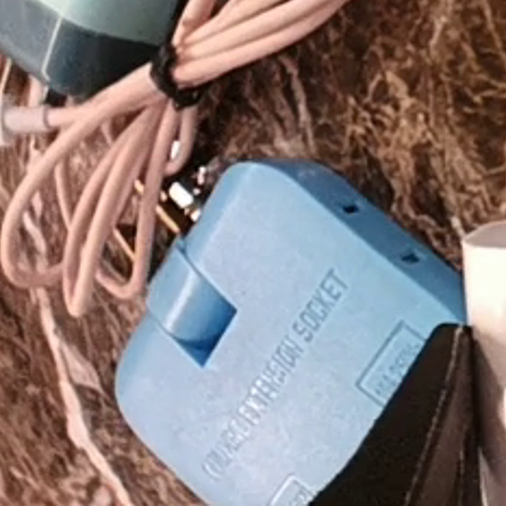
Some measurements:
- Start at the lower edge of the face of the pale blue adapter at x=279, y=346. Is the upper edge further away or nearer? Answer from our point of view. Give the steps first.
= Normal (right, down, forward): (-0.51, 0.14, -0.85)
Result: Nearer.
